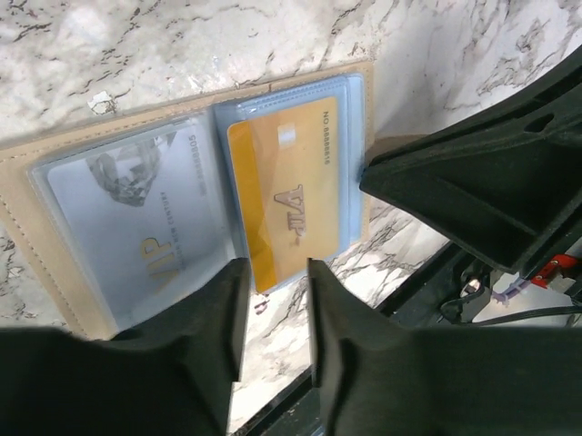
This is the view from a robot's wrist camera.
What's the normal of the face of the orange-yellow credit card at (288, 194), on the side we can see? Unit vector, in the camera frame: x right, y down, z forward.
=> x=0.59, y=0.38, z=-0.71
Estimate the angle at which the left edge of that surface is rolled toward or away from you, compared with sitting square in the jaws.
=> 37 degrees toward
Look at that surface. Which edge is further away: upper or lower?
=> lower
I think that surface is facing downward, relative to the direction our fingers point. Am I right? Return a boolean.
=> false
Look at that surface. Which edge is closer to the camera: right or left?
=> left
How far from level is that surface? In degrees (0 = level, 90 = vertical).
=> 4 degrees
